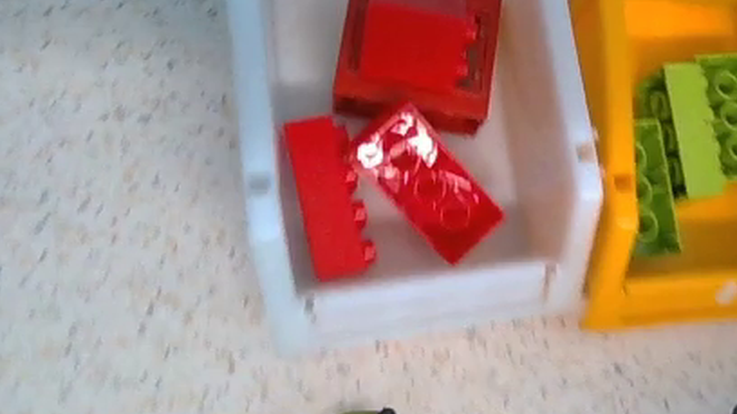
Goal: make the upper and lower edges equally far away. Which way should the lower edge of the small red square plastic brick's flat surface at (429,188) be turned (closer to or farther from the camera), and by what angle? Turn it 11 degrees closer to the camera
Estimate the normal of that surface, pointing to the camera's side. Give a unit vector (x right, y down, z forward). [0.06, 0.21, -0.98]
